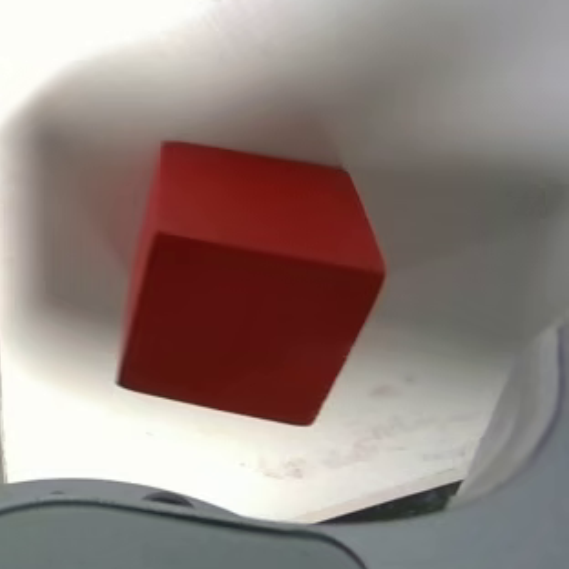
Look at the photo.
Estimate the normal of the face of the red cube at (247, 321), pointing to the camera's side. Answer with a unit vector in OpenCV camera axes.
x=0.12, y=0.56, z=-0.82
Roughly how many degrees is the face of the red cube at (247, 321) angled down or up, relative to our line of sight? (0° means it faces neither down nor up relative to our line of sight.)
37 degrees down.
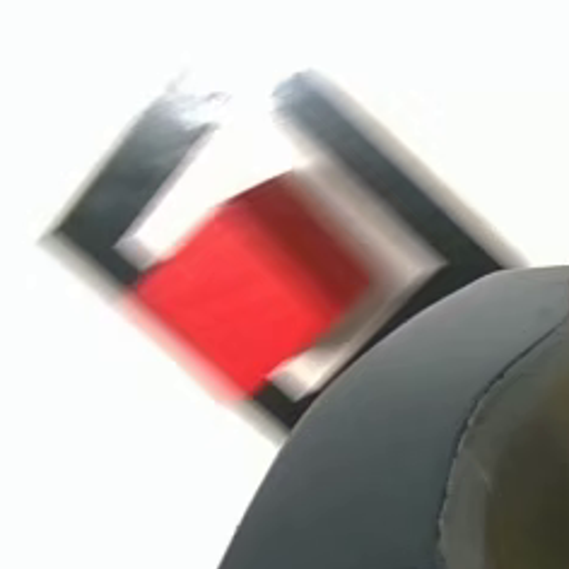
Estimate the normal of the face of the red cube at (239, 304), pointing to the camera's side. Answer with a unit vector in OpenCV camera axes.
x=-0.35, y=0.27, z=-0.90
